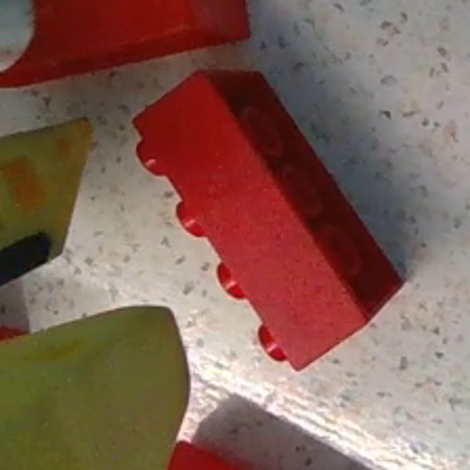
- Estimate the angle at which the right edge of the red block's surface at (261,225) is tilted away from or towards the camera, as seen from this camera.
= Towards by 23°
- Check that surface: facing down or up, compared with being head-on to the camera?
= Down
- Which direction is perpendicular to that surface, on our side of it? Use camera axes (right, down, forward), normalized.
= x=-0.41, y=0.17, z=-0.90
